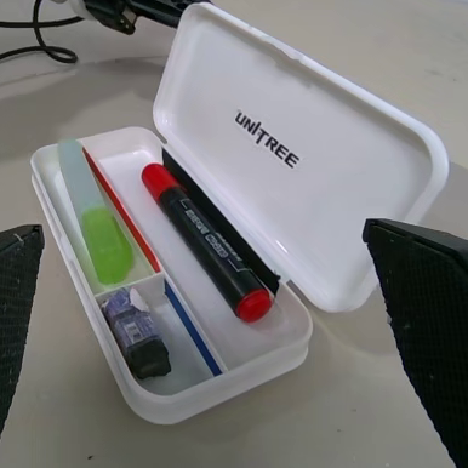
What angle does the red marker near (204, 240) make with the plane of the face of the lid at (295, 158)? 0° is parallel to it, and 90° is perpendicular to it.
1°
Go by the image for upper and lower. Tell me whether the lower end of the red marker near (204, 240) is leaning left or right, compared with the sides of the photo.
right
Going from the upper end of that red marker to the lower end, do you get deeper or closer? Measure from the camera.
closer
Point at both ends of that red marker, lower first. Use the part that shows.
(262, 317) and (147, 165)
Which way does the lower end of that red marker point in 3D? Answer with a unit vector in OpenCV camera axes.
x=0.51, y=0.61, z=-0.61
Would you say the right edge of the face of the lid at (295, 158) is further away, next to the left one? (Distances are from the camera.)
no
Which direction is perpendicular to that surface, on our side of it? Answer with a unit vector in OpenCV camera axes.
x=-0.76, y=0.01, z=-0.65
